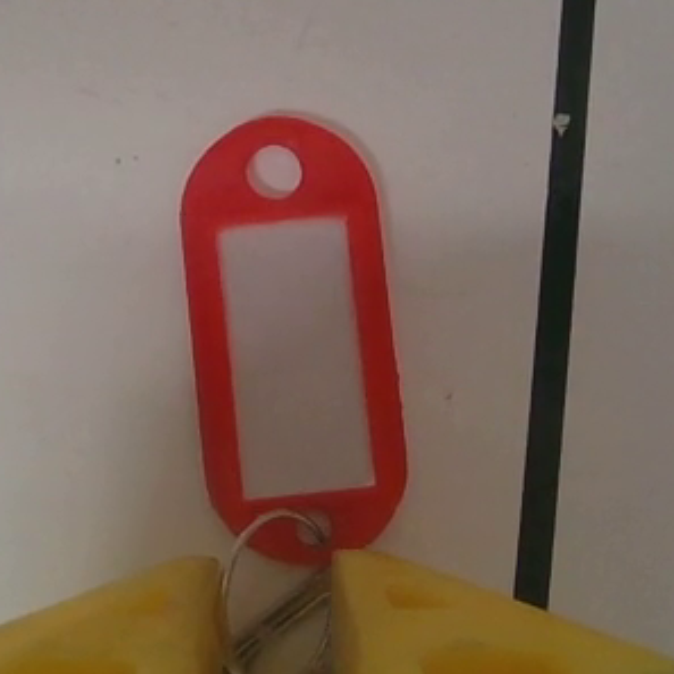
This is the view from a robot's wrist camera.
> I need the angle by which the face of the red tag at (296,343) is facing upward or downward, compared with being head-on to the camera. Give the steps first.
Normal (right, down, forward): [0.09, 0.00, -1.00]
Result: 0°.
